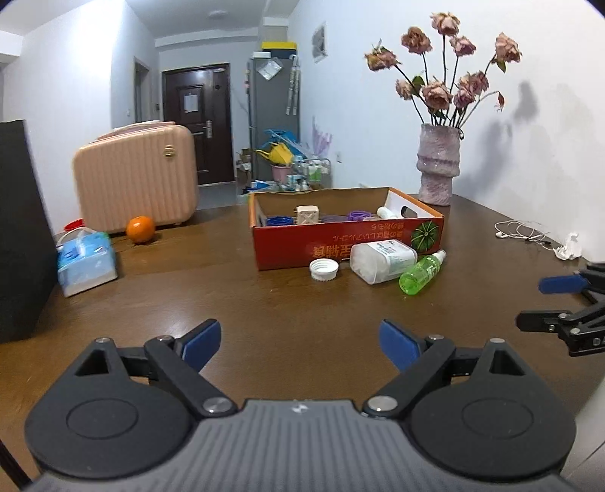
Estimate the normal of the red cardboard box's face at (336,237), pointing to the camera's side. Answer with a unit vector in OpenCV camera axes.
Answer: [0.17, 0.45, -0.88]
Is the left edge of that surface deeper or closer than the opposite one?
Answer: Closer
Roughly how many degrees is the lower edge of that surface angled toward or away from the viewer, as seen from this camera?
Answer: Away by 26°
